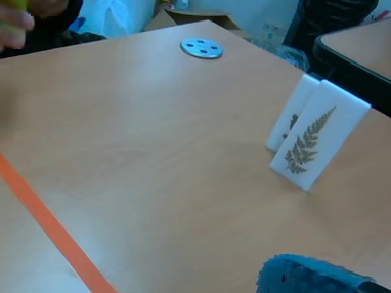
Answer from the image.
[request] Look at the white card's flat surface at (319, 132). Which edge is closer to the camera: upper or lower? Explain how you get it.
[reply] Normal (right, down, forward): (-0.57, 0.24, -0.78)
Result: upper
